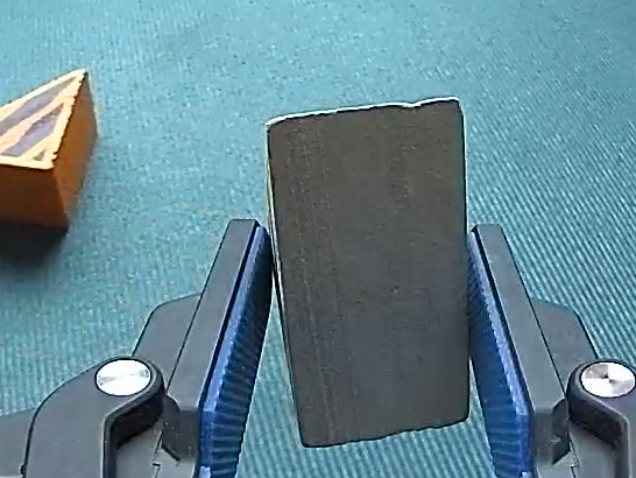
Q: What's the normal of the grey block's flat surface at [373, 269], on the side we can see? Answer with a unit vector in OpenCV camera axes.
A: (0.11, 0.35, -0.93)
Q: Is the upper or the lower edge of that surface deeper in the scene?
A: The lower edge.
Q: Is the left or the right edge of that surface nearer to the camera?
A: The left edge.
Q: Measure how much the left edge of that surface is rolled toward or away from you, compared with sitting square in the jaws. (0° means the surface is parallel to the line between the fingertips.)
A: Toward me by 9°.
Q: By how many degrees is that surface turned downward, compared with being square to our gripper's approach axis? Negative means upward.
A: -9
